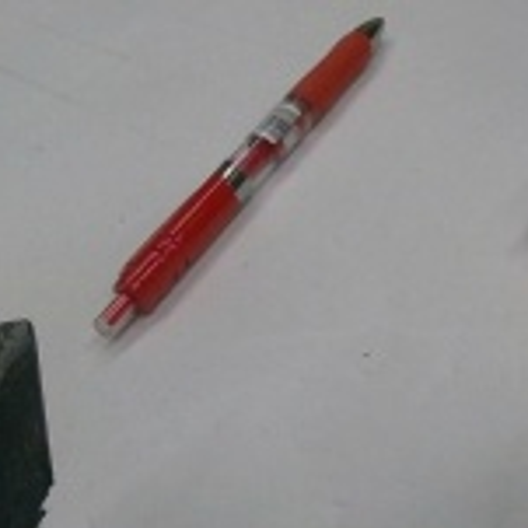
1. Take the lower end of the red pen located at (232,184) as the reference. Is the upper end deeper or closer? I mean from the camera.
Deeper.
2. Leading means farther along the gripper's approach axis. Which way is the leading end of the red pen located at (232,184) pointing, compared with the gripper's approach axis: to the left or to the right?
To the right.
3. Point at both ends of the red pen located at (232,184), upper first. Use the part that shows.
(381,21) and (98,332)
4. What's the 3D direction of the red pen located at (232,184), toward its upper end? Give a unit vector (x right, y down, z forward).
[0.53, -0.64, 0.56]
